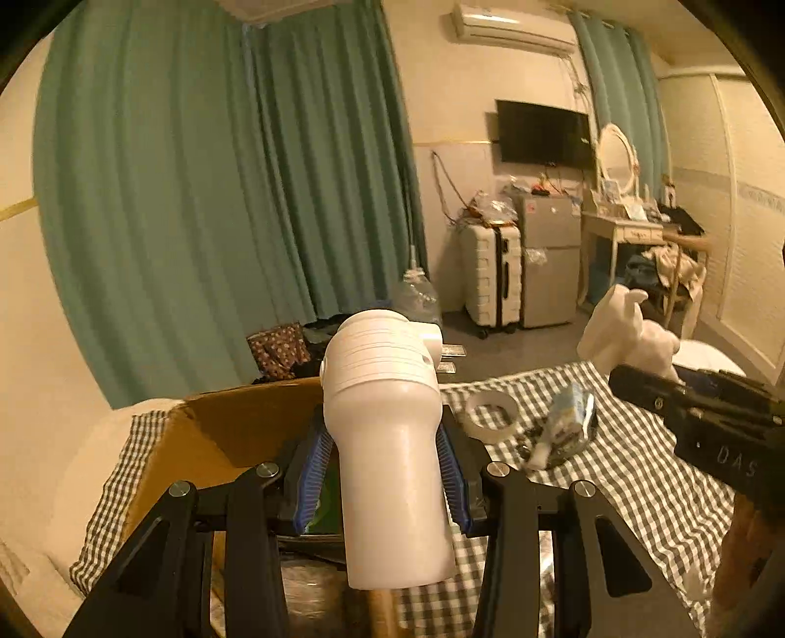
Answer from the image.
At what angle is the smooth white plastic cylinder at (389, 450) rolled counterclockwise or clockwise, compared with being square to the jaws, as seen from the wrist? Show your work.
Ends: upper (376, 310); lower (402, 587)
Axis, lower to upper (right, down, forward): x=-0.10, y=-0.84, z=0.53
Fingers: x=-0.05, y=-0.21, z=0.98
Result: 7° counterclockwise.
